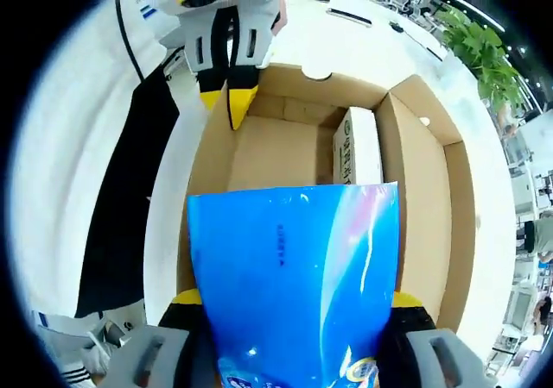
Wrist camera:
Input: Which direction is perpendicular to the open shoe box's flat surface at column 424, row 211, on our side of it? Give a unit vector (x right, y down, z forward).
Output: (0.37, -0.16, -0.91)
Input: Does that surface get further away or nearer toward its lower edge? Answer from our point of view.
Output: nearer
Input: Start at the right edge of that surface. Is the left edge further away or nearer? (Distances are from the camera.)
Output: nearer
